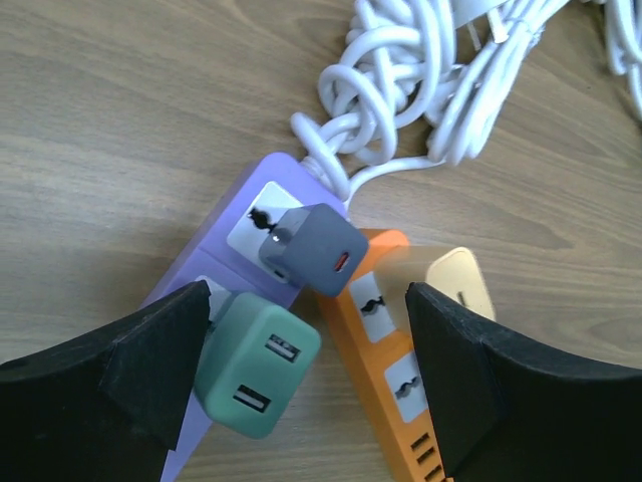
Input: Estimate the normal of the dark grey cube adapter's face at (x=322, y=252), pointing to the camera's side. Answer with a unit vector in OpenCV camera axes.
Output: x=0.39, y=0.07, z=-0.92
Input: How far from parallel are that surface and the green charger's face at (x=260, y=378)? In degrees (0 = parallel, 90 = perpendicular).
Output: 3°.
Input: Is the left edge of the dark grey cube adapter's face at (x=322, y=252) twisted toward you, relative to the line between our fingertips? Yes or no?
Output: Yes.
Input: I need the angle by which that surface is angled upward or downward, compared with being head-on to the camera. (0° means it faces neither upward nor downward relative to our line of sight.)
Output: 6° downward.
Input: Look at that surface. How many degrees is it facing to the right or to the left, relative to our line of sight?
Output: 23° to the right.
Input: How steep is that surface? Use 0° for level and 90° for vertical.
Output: 4°.
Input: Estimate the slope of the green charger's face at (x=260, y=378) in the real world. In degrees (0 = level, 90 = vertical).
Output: 1°.
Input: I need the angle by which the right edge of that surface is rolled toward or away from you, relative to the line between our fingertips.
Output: 24° away from me.
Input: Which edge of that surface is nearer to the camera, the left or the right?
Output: The left edge.
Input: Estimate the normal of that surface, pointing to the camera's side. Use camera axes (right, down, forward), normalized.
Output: x=0.39, y=0.02, z=-0.92
